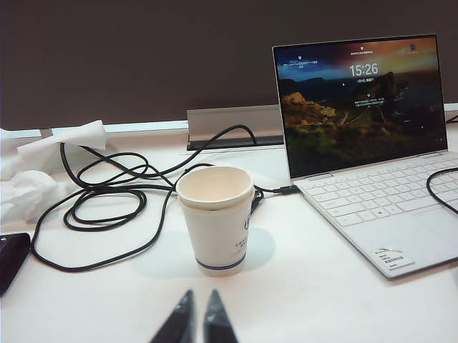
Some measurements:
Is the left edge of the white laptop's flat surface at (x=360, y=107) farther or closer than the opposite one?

closer

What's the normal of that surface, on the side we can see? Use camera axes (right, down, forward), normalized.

[0.24, 0.06, -0.97]

